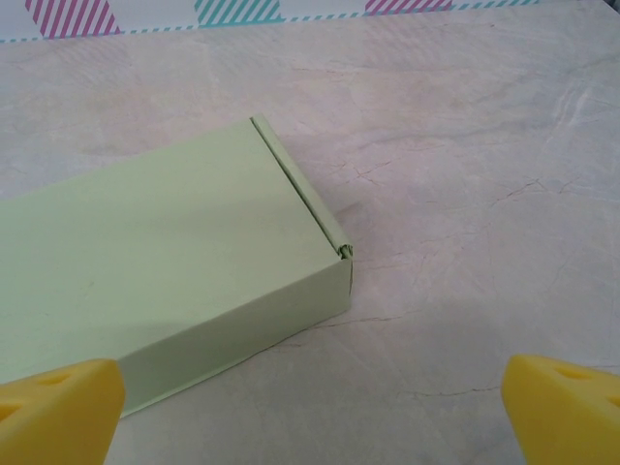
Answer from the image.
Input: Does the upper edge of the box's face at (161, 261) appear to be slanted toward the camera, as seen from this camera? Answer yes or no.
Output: no
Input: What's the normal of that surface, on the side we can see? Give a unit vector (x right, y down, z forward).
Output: (-0.06, -0.62, -0.79)
